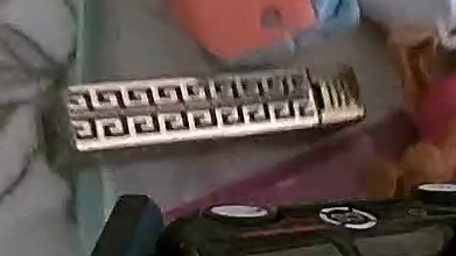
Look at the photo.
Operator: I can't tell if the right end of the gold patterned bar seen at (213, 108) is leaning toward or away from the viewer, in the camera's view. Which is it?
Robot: away
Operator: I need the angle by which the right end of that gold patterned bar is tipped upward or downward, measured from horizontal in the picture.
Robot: 6° up
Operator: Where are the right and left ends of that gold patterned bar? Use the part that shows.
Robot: (362, 92) and (63, 122)
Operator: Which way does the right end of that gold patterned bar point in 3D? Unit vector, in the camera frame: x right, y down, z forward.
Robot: x=0.86, y=-0.11, z=0.49
